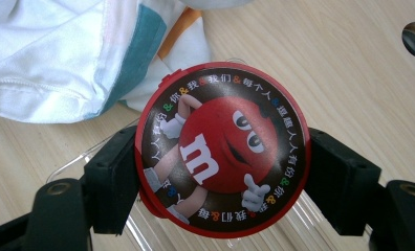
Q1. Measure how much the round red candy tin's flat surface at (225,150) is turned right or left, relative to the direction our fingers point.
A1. right by 1 degree

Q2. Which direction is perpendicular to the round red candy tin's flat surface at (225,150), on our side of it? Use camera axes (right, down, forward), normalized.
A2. x=0.06, y=-0.05, z=-1.00

